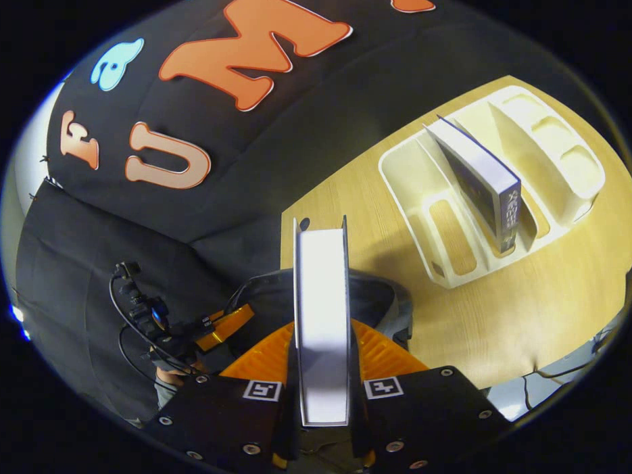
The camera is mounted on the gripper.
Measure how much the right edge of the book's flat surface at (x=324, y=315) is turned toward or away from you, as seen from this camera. 5 deg toward
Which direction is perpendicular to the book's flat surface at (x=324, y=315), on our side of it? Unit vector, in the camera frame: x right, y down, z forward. (-0.12, -0.25, -0.96)
